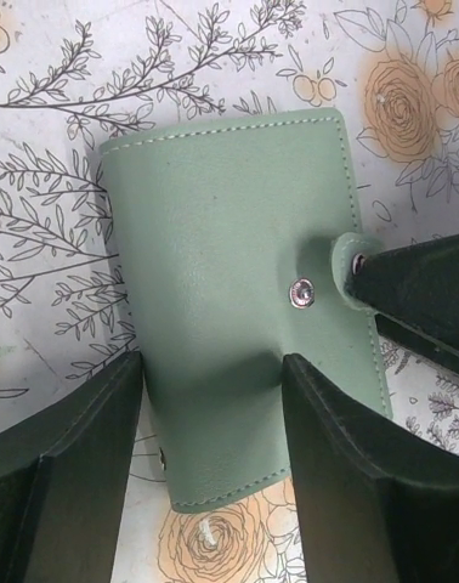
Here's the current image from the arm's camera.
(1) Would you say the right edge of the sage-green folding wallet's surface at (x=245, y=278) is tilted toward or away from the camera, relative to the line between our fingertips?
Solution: Away from the camera
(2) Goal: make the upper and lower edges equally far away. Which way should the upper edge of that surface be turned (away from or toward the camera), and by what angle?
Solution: 0 deg
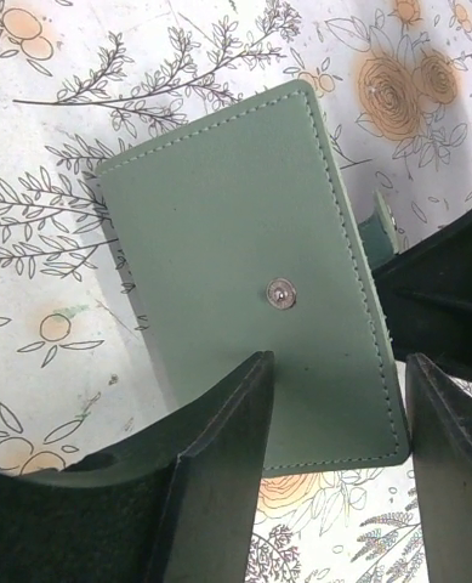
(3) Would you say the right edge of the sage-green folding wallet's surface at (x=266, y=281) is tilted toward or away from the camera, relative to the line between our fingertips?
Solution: Toward the camera
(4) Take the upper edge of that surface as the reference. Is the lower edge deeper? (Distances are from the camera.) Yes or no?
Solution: Yes
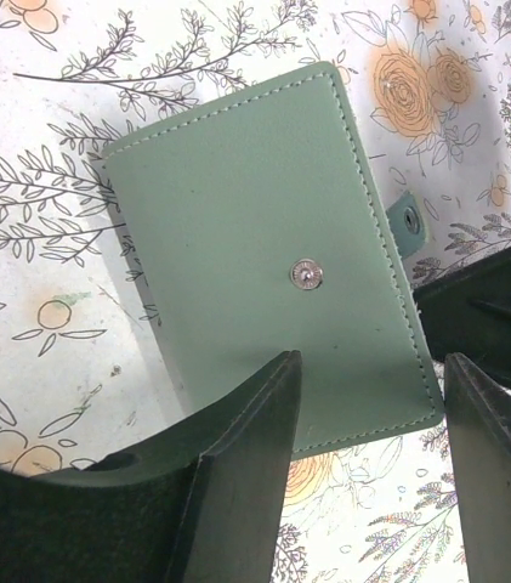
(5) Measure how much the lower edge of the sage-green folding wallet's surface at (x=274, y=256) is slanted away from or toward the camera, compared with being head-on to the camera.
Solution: Away from the camera by 6 deg
